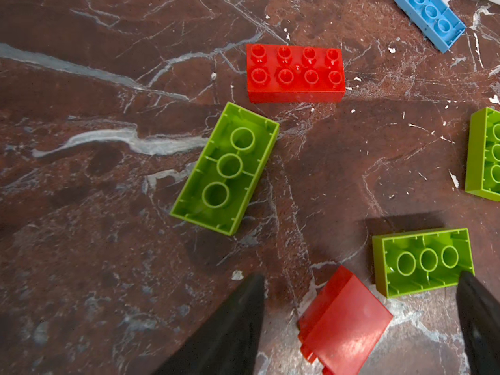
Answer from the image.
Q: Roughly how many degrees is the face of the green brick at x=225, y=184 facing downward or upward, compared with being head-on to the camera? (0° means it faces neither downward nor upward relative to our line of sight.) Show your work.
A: Normal (right, down, forward): (-0.06, -0.12, -0.99)
Result: 7° up
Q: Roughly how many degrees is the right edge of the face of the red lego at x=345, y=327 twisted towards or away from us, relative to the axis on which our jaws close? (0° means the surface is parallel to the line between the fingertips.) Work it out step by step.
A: Normal (right, down, forward): (-0.09, -0.08, -0.99)
Line between the fingertips: (0.93, 0.03, -0.37)
Result: 16° away
